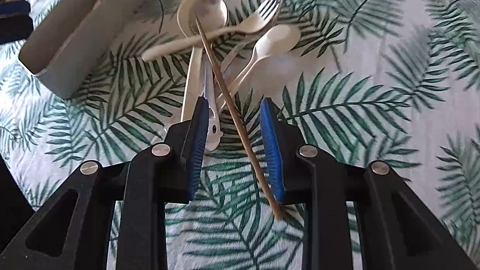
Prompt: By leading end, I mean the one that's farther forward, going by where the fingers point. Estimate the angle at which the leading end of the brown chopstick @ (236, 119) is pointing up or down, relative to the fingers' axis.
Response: Up by 39 degrees

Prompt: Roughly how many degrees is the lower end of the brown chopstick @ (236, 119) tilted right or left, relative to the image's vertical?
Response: Right by 22 degrees

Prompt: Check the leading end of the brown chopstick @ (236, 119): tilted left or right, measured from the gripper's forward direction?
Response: Left

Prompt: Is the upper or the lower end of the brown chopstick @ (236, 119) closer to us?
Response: The lower end

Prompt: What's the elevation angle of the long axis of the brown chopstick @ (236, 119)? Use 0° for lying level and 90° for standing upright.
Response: 7 degrees

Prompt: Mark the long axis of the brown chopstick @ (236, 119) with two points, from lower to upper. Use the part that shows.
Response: (280, 220) and (195, 15)

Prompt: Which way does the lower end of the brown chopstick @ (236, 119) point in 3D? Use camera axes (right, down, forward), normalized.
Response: (0.36, 0.90, -0.23)

